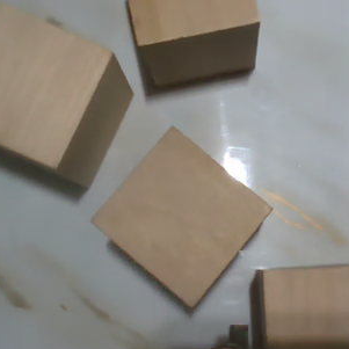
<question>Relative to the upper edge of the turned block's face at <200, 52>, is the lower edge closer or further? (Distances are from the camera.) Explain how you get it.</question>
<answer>Normal (right, down, forward): [0.20, 0.96, -0.19]
Result: Further</answer>
